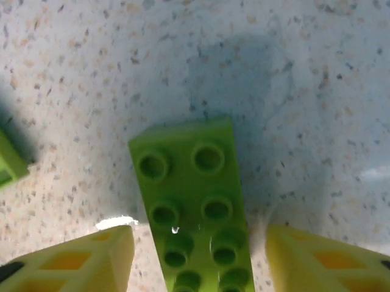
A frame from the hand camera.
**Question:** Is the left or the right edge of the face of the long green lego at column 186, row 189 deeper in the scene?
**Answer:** the left edge

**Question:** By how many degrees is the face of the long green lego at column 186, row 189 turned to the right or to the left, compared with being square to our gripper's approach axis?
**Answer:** 5° to the left

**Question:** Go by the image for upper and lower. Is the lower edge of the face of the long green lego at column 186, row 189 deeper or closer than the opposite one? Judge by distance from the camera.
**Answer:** deeper

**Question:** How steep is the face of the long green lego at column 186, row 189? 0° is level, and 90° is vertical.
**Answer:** 3°

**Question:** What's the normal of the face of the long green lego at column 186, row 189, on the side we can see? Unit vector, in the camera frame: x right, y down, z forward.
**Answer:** [-0.09, 0.31, -0.94]

